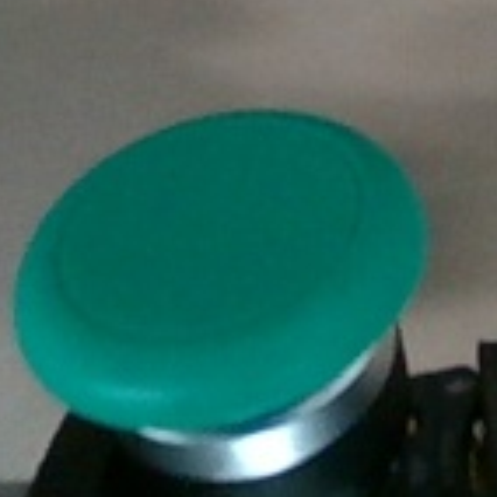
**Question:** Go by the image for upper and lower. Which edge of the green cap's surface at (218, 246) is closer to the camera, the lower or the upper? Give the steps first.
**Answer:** Normal (right, down, forward): (-0.16, -0.67, -0.73)
Result: the lower edge

